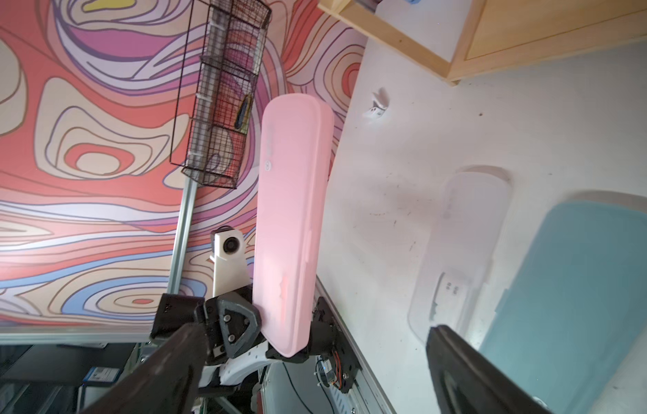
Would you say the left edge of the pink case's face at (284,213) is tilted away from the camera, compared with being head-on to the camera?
Yes

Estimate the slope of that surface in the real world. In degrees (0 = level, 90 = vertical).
29 deg

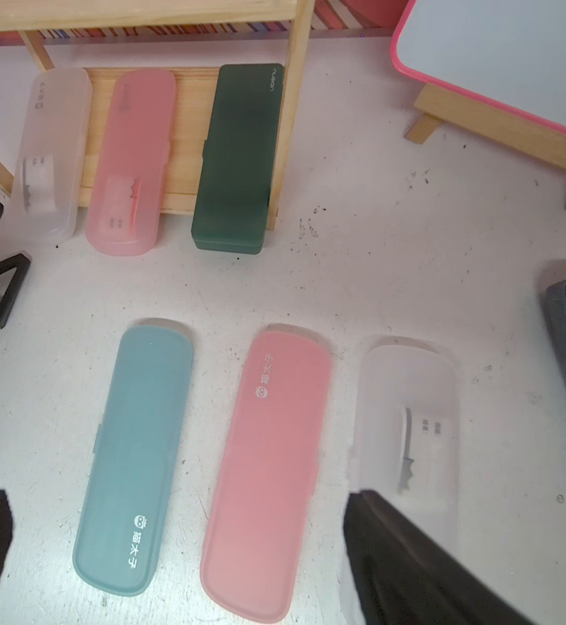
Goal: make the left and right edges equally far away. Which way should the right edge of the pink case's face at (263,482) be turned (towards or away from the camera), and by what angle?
Turn it 2 deg towards the camera

